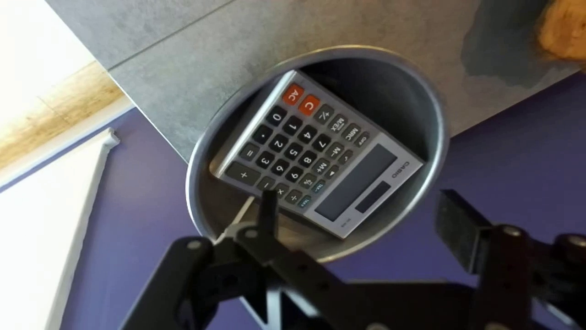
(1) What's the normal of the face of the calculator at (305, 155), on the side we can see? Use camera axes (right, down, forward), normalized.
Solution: [0.19, 0.59, -0.79]
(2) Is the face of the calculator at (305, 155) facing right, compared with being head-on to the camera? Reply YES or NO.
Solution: YES
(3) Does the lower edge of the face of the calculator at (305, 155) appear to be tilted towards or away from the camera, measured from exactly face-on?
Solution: away from the camera
